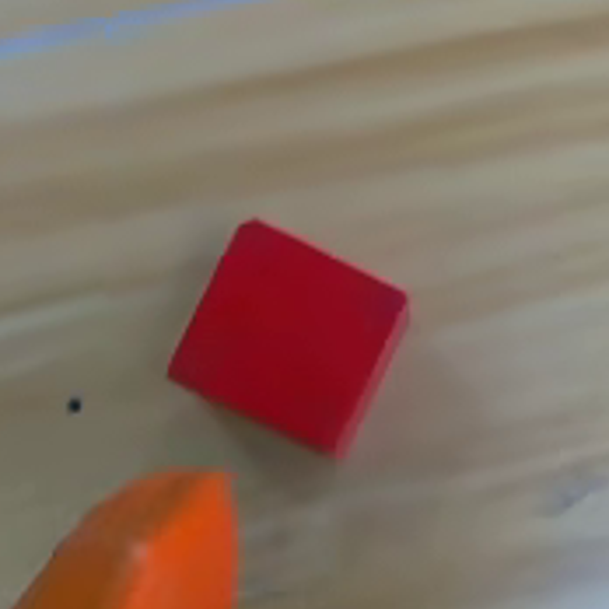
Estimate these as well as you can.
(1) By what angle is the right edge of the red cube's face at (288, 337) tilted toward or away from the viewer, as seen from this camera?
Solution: toward by 6 degrees
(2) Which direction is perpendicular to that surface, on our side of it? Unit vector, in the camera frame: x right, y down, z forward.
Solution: x=-0.09, y=-0.15, z=-0.99
